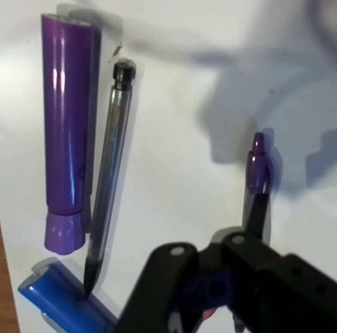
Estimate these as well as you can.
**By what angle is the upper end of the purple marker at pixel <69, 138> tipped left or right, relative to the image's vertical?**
1° right

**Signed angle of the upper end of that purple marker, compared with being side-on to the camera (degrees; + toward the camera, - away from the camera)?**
24

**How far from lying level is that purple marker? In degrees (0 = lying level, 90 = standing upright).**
0°

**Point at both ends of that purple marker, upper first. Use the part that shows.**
<71, 17> and <67, 255>

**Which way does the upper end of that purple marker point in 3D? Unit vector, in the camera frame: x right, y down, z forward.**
x=0.11, y=-0.90, z=-0.42

